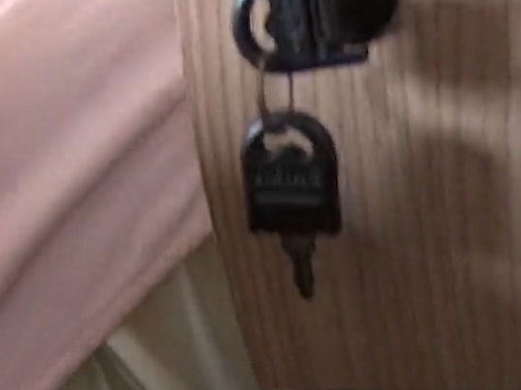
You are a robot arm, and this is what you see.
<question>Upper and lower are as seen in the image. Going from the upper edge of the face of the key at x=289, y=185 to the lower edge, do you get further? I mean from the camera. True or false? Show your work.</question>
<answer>Normal (right, down, forward): (-0.40, 0.33, -0.86)
Result: True.</answer>
